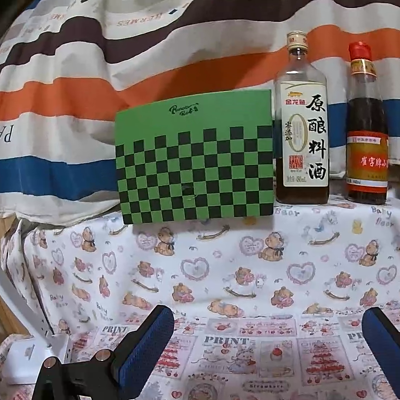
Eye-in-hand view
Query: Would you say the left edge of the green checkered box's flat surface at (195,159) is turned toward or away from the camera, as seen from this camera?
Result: away
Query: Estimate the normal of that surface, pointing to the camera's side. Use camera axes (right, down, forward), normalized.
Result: x=-0.21, y=0.19, z=-0.96
